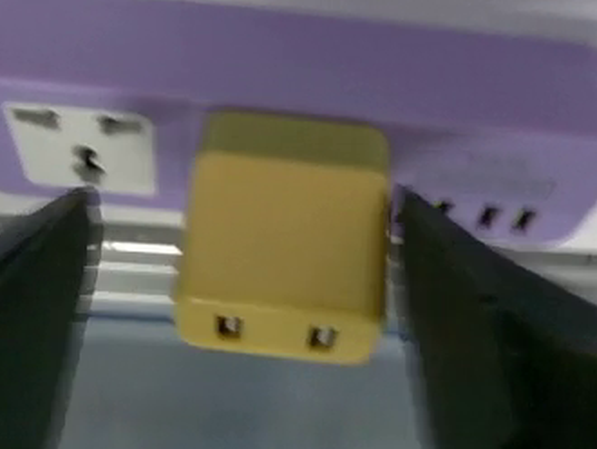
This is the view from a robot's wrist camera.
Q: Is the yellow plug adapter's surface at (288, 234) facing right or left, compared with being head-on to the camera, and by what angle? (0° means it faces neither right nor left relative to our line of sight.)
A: 4° right
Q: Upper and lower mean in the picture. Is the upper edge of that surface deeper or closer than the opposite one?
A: Deeper
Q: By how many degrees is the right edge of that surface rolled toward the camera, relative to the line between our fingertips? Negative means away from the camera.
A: -2
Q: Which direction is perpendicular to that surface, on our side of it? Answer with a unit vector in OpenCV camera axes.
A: x=0.07, y=-0.39, z=-0.92
